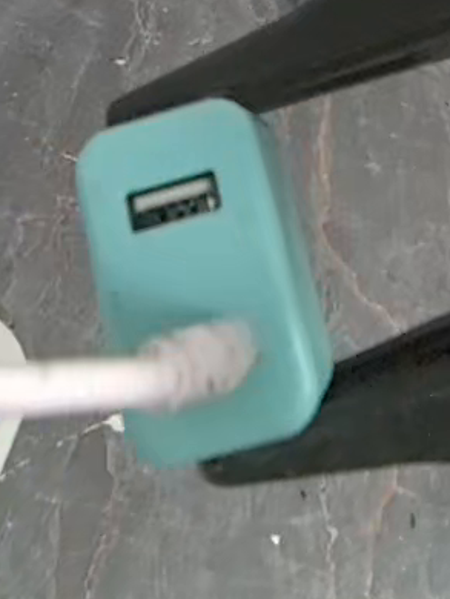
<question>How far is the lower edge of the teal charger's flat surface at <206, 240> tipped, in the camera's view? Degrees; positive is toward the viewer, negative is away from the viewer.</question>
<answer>-2</answer>
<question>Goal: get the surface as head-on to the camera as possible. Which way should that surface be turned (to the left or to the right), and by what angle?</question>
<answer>turn it 7 degrees right</answer>
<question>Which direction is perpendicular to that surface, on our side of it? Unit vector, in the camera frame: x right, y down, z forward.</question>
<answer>(-0.10, 0.08, -0.99)</answer>
